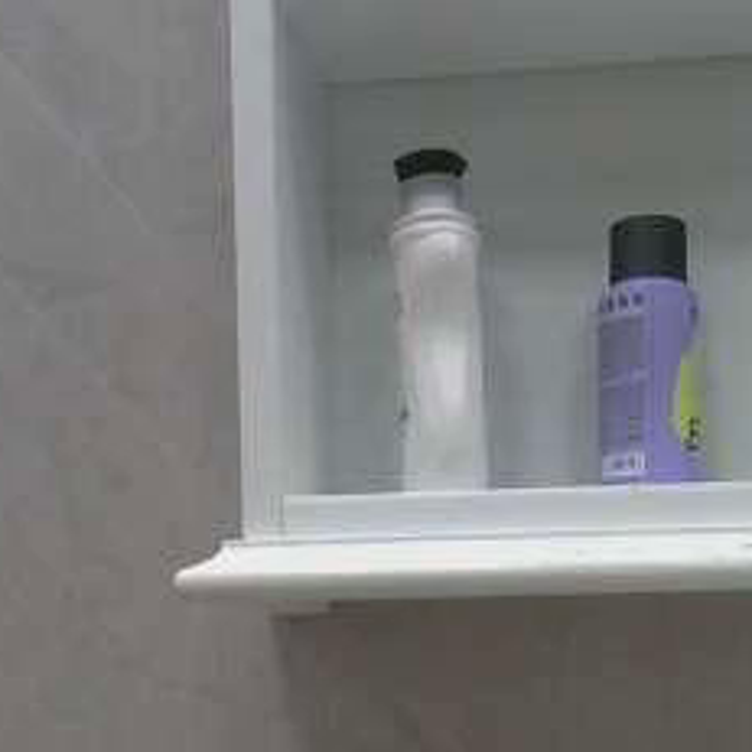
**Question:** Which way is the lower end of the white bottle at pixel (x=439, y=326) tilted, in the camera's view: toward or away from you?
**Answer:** toward

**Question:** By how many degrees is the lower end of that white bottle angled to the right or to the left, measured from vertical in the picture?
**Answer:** right by 3°

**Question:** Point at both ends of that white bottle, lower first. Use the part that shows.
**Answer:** (x=447, y=488) and (x=430, y=150)

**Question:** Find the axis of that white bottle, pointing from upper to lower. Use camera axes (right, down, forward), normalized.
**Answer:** x=0.04, y=0.97, z=-0.24

